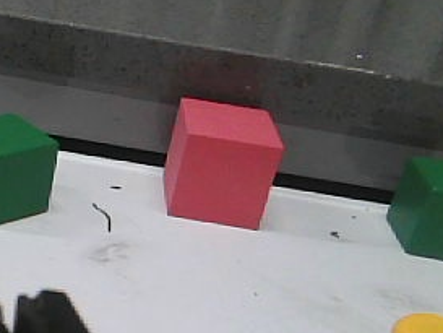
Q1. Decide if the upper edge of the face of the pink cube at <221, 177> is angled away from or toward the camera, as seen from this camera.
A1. toward

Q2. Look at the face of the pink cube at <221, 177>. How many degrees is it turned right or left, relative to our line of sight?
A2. 5 degrees right

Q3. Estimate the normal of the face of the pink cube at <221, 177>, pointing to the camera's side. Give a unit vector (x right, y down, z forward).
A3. x=0.07, y=0.46, z=-0.88

